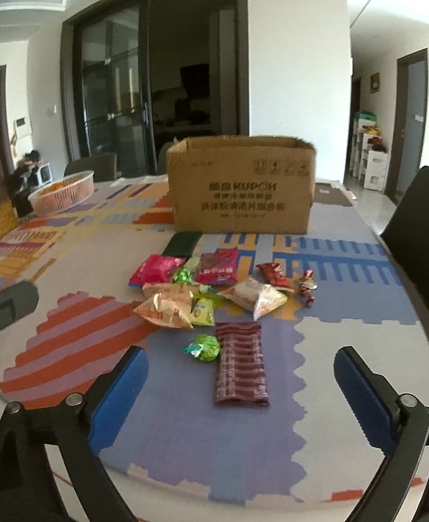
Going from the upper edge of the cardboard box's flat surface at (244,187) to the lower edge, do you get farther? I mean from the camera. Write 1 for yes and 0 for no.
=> 1
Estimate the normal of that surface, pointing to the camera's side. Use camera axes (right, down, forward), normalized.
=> (-0.13, 0.61, -0.79)
